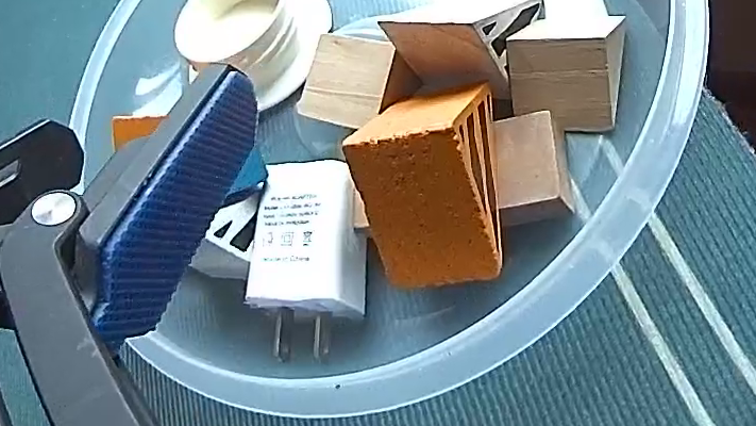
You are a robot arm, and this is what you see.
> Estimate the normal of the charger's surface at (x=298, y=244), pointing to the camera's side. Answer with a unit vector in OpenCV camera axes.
[-0.43, -0.38, -0.82]
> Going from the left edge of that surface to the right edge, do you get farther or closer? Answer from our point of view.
Closer.
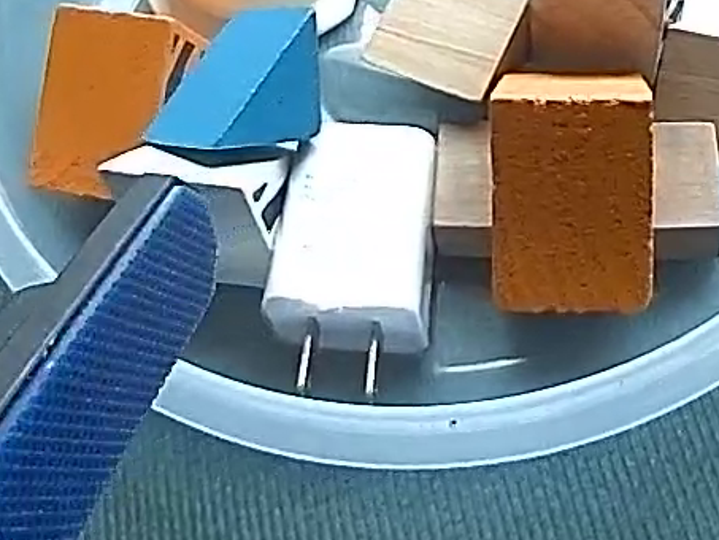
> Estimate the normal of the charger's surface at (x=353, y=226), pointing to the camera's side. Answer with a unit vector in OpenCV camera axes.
[-0.07, -0.47, -0.88]
